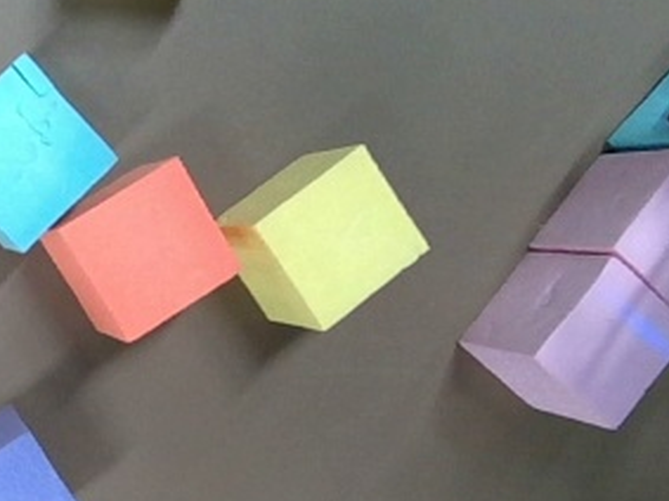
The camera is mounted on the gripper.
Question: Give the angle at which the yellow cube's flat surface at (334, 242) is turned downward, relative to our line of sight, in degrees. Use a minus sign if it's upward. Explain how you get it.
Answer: Normal (right, down, forward): (0.47, 0.02, -0.88)
Result: 1

